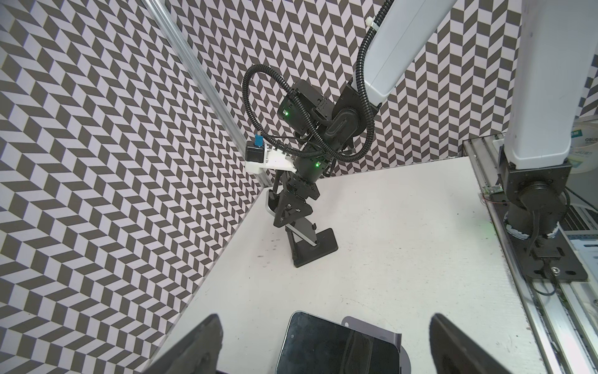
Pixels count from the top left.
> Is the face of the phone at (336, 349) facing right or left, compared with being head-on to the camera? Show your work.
Normal (right, down, forward): x=0.17, y=-0.59, z=-0.79
Result: right
